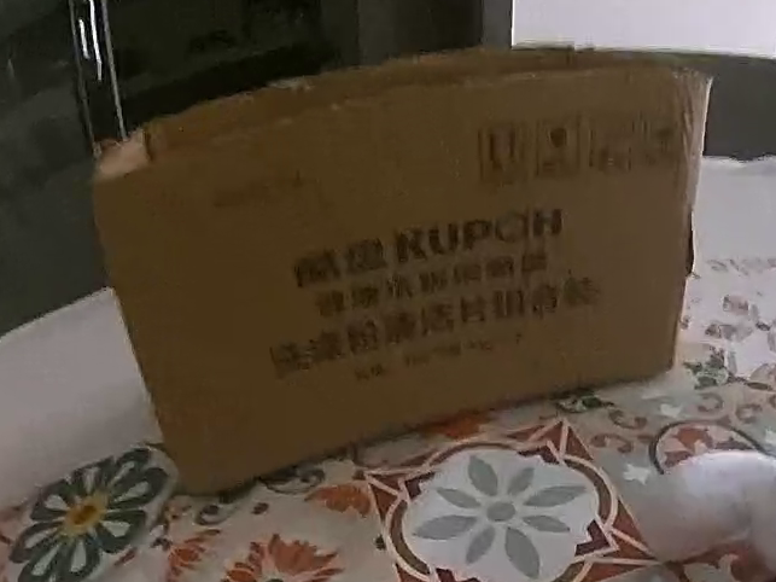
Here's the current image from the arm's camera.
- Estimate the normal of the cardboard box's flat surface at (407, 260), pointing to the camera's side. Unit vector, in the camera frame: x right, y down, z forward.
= x=0.17, y=0.38, z=-0.91
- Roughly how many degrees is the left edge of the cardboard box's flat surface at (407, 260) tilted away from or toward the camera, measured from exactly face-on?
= 11 degrees toward the camera
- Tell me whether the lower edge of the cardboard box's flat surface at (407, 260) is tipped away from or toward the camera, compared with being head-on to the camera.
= Away from the camera
